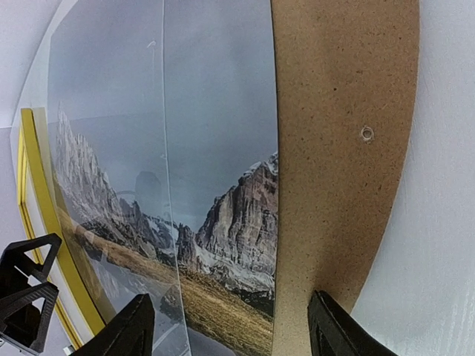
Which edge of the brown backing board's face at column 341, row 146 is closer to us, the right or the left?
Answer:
right
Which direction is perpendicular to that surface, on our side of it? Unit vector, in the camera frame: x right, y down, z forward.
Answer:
[-0.54, 0.16, -0.83]
